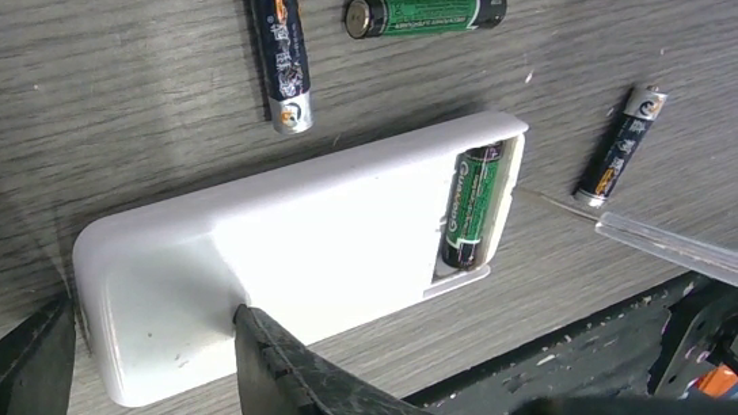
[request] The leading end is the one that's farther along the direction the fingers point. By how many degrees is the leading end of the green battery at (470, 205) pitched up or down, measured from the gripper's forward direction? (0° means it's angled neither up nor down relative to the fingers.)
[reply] up by 75 degrees
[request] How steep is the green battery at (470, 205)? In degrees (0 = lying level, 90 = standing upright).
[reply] 0 degrees
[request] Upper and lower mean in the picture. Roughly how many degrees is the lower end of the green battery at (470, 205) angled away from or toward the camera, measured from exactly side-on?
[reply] away from the camera by 30 degrees
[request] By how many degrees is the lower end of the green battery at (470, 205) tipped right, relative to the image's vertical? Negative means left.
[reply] -12
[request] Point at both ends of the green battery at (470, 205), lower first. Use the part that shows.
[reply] (457, 267) and (483, 141)
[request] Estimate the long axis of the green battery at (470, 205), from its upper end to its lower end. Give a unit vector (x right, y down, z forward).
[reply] (-0.07, 0.85, 0.52)
